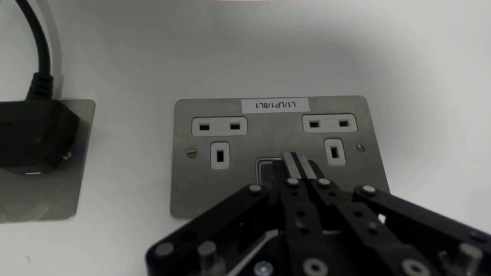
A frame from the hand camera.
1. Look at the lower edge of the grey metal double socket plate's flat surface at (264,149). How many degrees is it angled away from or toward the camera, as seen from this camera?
toward by 19 deg
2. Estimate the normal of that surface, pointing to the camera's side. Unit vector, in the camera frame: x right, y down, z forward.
(0.04, -0.36, -0.93)
